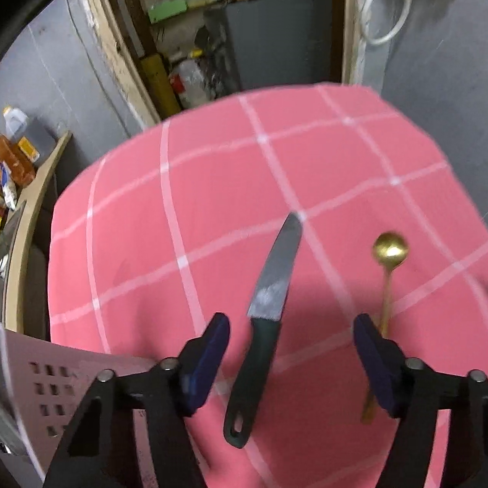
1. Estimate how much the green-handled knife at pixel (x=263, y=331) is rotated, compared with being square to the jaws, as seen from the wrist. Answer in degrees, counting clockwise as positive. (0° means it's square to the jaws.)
16
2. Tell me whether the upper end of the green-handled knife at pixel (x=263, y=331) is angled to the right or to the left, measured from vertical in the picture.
Right.
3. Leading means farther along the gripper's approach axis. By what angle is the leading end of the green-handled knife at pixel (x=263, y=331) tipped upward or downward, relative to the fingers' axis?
Up by 50 degrees.
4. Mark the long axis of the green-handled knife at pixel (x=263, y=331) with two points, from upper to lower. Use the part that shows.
(x=294, y=213) and (x=234, y=446)
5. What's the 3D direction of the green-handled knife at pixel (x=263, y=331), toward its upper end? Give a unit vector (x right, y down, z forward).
x=0.30, y=-0.87, z=0.40
